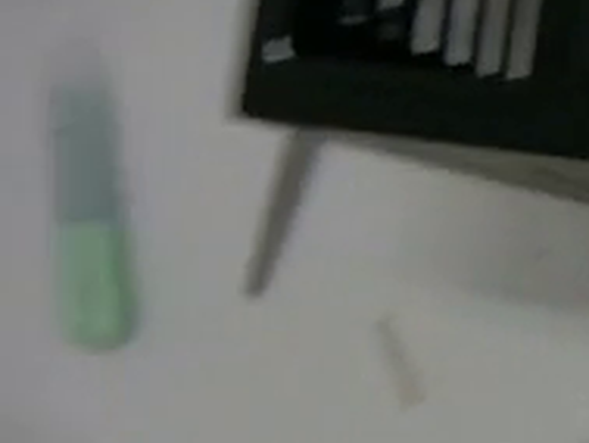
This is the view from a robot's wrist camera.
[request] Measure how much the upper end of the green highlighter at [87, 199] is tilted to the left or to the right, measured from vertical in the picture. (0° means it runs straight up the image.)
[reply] 3 deg left.
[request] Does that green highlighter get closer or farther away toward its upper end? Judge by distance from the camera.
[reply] Farther away.
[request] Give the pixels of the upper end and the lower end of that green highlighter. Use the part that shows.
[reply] [78, 47] and [96, 349]
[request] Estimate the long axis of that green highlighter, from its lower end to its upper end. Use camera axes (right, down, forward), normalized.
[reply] (-0.06, -0.95, 0.31)
